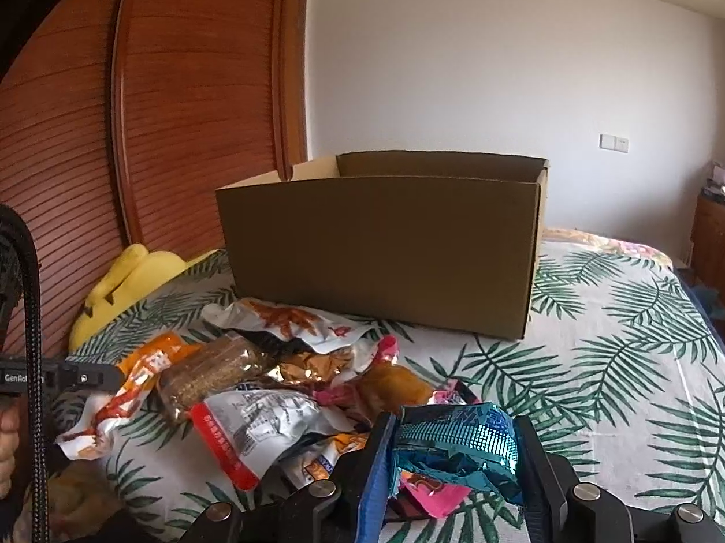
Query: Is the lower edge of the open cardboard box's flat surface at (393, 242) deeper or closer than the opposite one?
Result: Deeper
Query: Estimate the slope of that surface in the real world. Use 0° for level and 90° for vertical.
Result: 88°
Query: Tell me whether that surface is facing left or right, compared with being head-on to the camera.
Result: Left
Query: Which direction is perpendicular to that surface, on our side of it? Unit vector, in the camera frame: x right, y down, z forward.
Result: x=-0.46, y=0.42, z=-0.78
